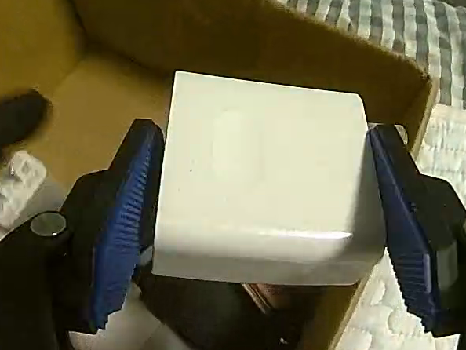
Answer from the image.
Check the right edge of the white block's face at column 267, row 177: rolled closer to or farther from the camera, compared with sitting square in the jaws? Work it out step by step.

Normal (right, down, forward): (0.11, -0.34, -0.93)
Line between the fingertips: (1.00, 0.01, -0.06)
Result: farther

